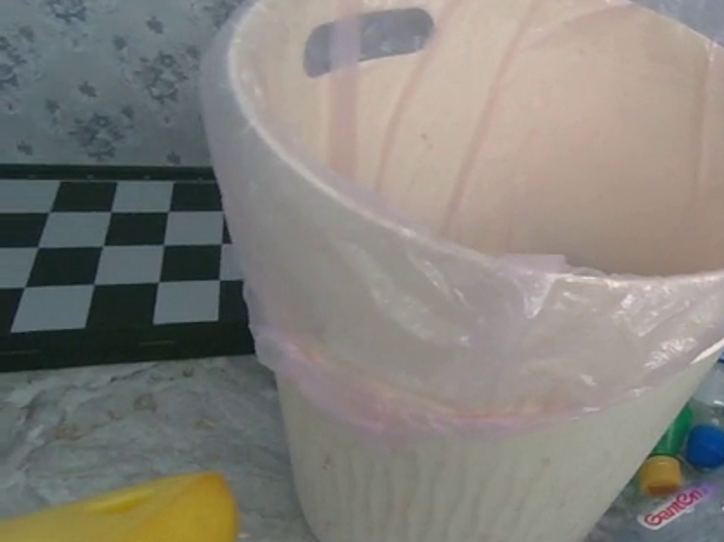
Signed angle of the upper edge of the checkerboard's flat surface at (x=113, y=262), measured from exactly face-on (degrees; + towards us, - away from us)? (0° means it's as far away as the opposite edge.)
-47
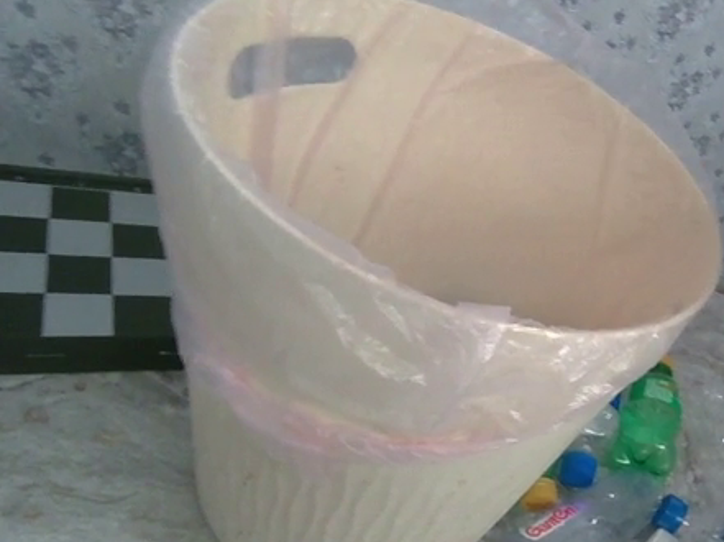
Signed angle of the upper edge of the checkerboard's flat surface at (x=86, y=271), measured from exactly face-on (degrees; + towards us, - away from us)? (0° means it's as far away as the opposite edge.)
-46
